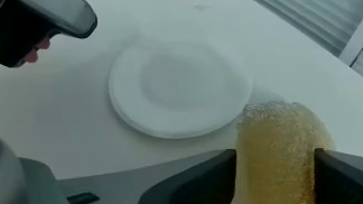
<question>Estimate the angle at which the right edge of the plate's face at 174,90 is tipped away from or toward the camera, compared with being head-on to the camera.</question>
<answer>toward the camera by 7 degrees</answer>
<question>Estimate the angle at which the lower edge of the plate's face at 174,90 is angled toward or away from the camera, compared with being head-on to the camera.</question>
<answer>toward the camera by 38 degrees</answer>
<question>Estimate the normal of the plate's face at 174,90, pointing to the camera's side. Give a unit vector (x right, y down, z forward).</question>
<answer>[-0.07, -0.56, -0.83]</answer>
